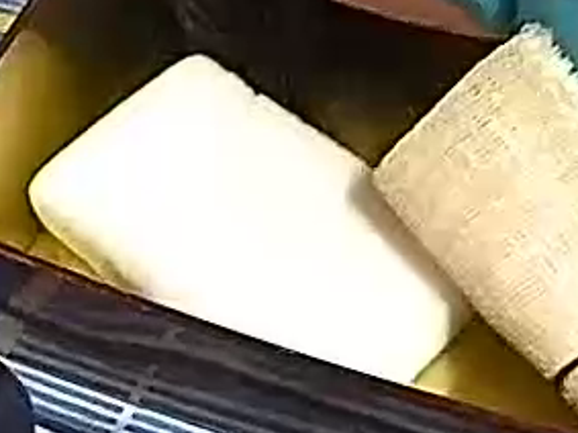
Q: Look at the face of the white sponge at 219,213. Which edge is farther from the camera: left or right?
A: left
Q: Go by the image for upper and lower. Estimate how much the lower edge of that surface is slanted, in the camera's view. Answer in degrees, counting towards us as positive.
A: 34
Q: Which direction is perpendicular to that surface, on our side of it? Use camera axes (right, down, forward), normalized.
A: (-0.12, -0.55, -0.83)
